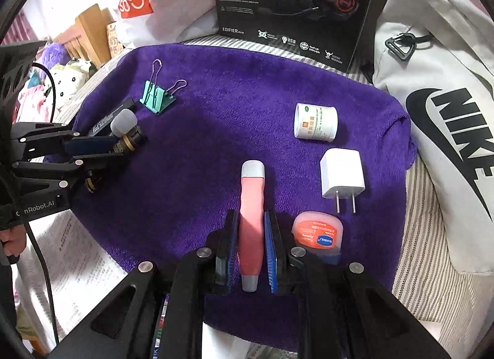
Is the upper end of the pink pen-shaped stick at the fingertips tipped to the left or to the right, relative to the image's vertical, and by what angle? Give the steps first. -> Ends: upper (254, 160); lower (248, 291)
Result: 3° to the right
